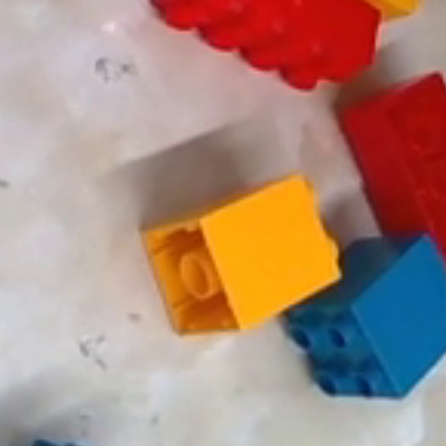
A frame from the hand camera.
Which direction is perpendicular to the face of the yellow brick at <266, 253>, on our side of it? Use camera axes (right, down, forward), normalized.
[0.56, -0.10, -0.82]

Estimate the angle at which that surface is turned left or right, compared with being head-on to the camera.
36° right

